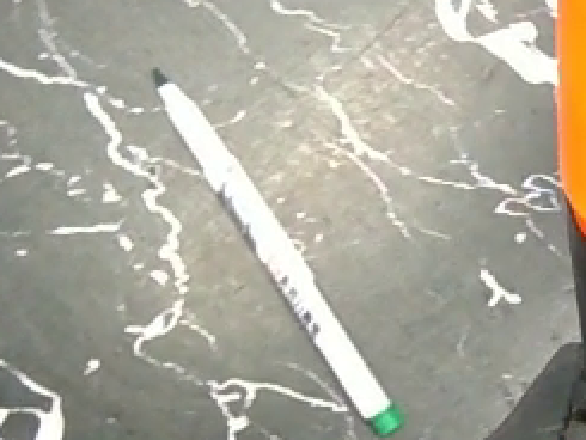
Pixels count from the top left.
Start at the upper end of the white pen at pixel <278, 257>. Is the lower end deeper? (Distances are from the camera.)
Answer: No.
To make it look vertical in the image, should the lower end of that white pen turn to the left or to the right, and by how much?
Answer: Turn it 33° left.
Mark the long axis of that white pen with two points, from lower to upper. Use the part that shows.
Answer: <393, 432> and <155, 69>
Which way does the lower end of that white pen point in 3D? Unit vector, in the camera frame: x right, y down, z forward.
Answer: (0.52, 0.84, -0.19)
